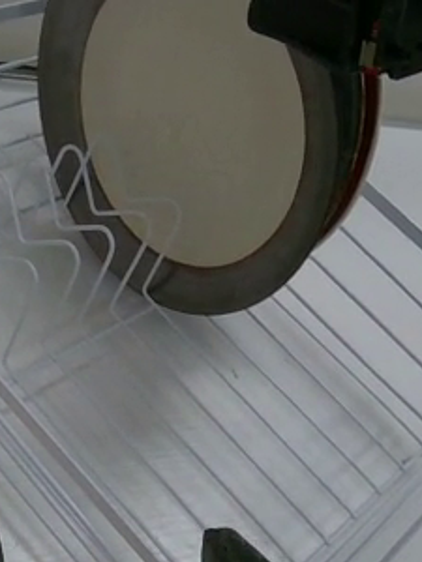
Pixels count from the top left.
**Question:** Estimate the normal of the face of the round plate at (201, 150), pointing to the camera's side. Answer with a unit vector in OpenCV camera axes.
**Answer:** x=-0.59, y=0.29, z=-0.76

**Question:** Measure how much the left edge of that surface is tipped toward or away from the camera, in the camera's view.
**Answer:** 37 degrees away.

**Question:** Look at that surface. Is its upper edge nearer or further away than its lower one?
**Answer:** Nearer.

